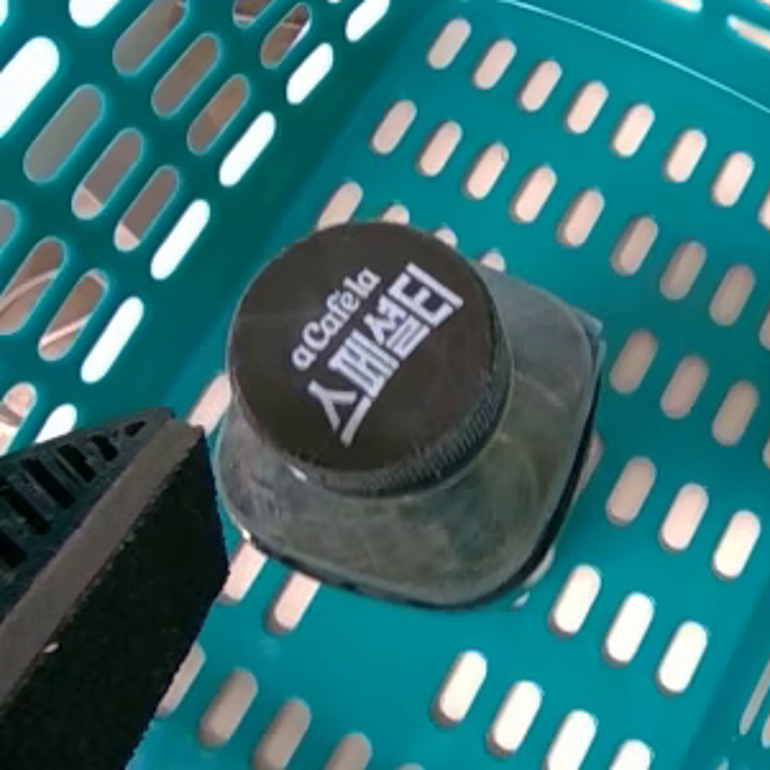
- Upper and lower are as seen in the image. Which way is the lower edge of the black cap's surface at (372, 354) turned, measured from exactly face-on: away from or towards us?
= towards us
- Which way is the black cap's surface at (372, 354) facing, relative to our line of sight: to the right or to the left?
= to the left
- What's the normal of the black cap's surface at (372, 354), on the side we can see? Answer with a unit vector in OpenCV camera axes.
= [-0.15, -0.25, -0.96]
